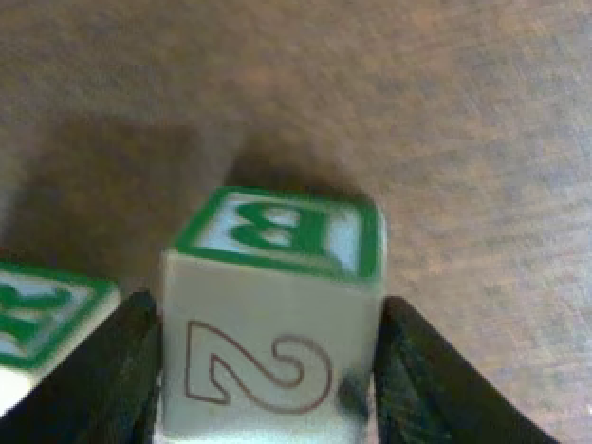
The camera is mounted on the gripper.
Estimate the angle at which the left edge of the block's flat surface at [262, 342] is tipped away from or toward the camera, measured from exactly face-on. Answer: 7 degrees away from the camera
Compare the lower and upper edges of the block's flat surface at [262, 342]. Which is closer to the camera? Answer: The upper edge
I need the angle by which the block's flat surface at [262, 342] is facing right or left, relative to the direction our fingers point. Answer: 6 degrees left
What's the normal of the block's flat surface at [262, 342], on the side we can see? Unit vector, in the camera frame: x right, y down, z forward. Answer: [-0.06, 0.31, -0.95]
